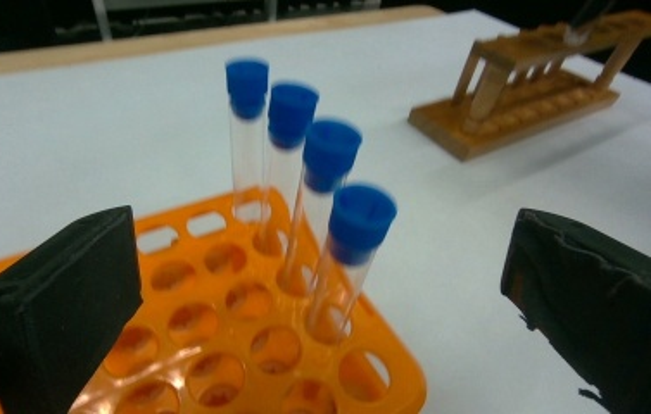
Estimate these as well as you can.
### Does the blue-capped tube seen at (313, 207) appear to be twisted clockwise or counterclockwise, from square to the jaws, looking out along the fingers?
CW.

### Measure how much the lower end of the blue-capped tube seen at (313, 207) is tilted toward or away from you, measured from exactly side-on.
Away by 47°.

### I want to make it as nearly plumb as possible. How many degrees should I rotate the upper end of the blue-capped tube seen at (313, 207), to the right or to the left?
Turn it left by 3°.

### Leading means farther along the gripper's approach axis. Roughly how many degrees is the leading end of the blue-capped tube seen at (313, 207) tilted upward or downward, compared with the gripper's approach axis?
Down by 62°.

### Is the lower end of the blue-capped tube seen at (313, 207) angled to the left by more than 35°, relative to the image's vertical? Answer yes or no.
No.

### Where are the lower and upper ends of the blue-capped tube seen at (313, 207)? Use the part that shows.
(290, 293) and (336, 119)

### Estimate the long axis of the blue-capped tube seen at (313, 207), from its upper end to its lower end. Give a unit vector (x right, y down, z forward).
x=-0.21, y=0.70, z=0.69

